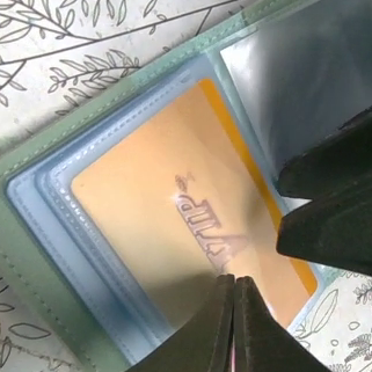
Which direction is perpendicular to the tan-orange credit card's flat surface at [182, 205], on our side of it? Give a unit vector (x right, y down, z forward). (0.55, 0.01, -0.83)
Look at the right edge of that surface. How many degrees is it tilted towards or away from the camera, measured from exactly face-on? away from the camera by 33°
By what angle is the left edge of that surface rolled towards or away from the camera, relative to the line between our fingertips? towards the camera by 40°
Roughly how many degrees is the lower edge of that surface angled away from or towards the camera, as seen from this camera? away from the camera by 3°
